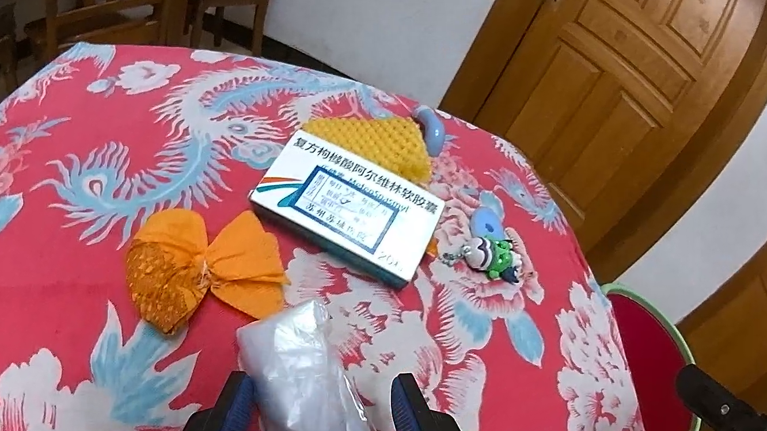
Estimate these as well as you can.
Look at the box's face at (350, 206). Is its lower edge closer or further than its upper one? closer
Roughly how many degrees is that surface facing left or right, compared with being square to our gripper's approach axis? 2 deg right
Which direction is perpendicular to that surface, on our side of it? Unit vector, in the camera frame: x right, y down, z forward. (0.20, -0.39, -0.90)
